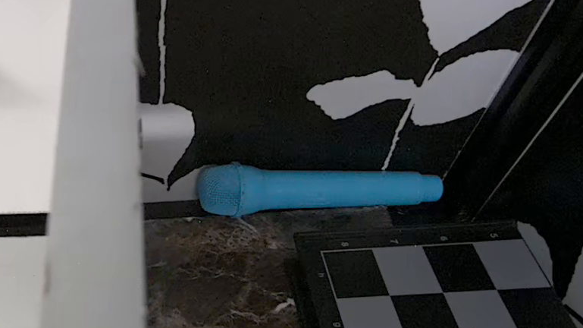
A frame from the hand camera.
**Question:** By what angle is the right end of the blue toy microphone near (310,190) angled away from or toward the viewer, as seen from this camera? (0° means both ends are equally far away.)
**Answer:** 28° away.

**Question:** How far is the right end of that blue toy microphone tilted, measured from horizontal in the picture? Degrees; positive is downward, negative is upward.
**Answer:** 0

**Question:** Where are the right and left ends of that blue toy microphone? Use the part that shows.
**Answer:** (443,189) and (197,190)

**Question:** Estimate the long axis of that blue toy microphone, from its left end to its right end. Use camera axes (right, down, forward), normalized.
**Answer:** (0.91, 0.00, 0.42)

